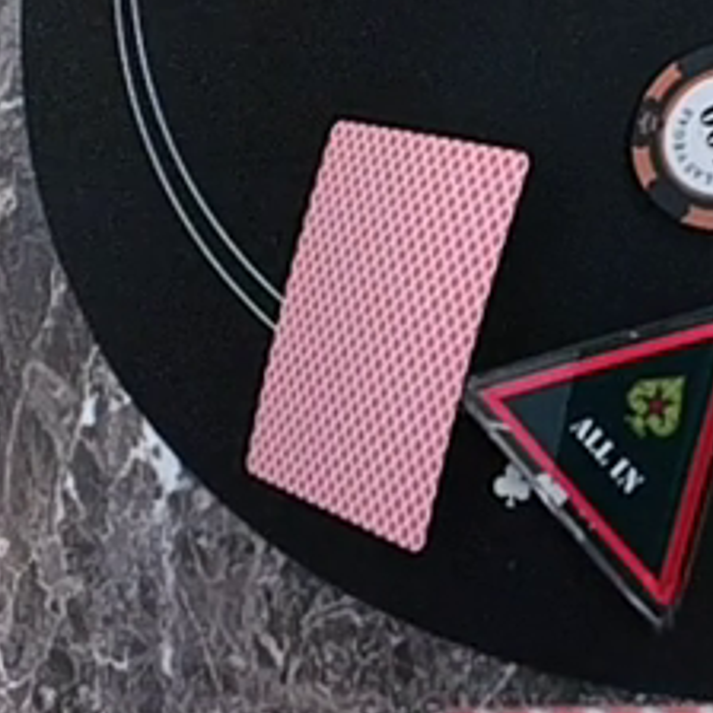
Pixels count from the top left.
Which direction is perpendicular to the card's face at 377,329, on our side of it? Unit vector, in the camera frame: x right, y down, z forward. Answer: (-0.70, -0.10, -0.71)
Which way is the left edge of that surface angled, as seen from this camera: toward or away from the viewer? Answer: away from the viewer
